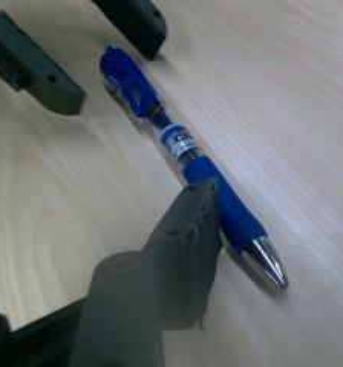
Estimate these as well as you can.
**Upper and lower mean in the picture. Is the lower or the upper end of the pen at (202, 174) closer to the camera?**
the lower end

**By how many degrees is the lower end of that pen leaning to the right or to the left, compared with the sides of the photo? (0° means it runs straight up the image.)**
to the right by 38 degrees

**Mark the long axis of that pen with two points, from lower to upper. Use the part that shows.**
(288, 285) and (105, 48)

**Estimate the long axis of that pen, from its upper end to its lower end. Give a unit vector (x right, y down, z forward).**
(0.44, 0.66, -0.61)

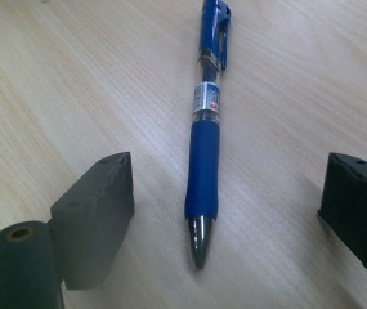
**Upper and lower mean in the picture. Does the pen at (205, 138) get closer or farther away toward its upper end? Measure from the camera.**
farther away

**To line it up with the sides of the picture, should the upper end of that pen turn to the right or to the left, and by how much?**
turn it to the left by 4 degrees

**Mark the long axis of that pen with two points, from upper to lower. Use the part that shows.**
(215, 0) and (196, 269)

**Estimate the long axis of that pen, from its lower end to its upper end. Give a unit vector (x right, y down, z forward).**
(0.10, -0.87, 0.48)

